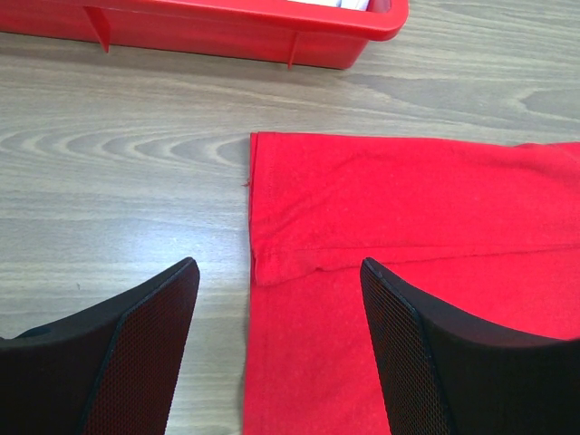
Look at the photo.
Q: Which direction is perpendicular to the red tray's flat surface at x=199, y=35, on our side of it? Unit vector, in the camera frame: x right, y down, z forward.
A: [-0.04, 1.00, -0.03]
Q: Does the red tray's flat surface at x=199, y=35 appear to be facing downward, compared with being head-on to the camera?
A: Yes.
